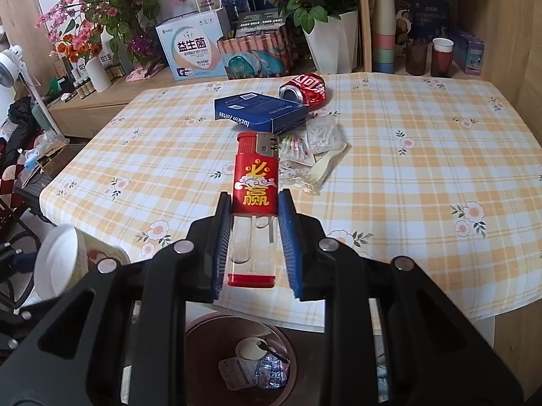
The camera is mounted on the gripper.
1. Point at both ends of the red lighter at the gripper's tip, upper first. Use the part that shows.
[257, 132] and [252, 287]
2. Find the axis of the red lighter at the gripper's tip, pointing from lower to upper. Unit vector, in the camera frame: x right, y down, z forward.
(0.01, -0.97, 0.26)
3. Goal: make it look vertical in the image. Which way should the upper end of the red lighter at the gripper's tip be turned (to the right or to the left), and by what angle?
turn it to the left by 2°
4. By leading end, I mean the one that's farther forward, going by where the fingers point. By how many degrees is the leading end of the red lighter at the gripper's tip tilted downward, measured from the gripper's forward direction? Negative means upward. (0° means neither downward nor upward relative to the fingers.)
-46
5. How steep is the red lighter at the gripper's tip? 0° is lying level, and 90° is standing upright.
22°
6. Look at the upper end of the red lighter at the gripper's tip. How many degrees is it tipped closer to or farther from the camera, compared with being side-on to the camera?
farther from the camera by 14°
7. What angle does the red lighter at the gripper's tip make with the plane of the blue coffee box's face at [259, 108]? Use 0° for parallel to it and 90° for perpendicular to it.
36°
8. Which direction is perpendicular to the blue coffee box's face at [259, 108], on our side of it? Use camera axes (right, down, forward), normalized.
(0.02, -0.77, -0.63)
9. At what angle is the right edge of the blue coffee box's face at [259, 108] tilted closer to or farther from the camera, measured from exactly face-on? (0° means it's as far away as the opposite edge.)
0°
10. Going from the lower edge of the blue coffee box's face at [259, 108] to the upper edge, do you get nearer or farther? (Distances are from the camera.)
farther
